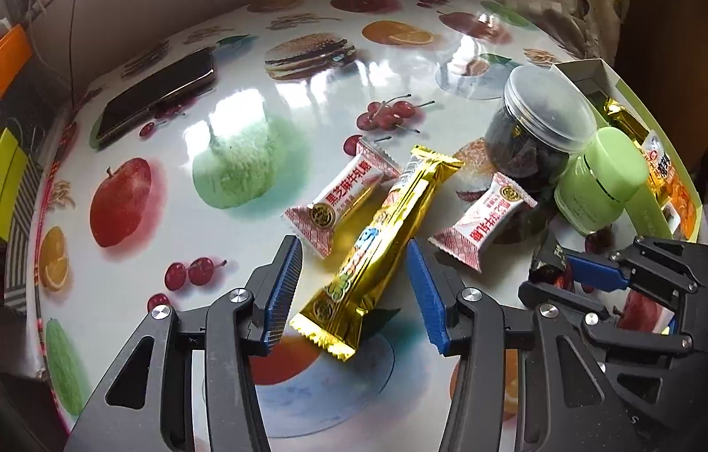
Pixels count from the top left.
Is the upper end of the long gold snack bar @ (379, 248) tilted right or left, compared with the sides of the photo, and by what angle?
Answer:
Right by 31 degrees.
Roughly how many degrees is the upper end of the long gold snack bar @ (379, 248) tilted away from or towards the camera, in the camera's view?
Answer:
Away by 17 degrees.
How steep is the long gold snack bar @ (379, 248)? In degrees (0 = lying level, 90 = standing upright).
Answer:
3 degrees.
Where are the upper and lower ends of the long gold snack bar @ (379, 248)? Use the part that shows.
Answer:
(436, 147) and (316, 344)
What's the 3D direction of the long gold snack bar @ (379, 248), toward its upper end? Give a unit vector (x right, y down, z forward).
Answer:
(0.53, -0.80, 0.27)
